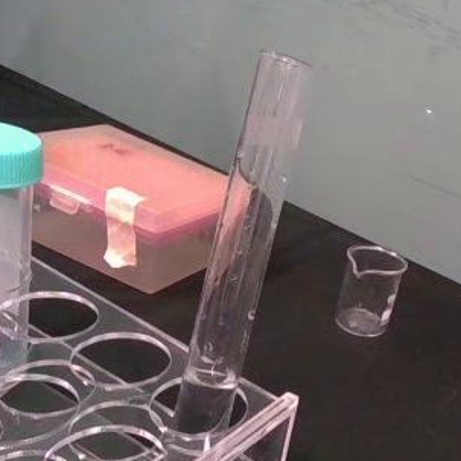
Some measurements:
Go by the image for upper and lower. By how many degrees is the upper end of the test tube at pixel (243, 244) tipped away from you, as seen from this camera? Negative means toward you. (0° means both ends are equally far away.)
-22
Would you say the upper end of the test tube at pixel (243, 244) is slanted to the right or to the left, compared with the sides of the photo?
Right
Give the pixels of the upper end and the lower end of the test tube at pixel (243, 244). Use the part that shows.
(288, 57) and (199, 434)
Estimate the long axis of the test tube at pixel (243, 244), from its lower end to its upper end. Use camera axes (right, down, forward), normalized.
[0.21, -0.92, -0.33]
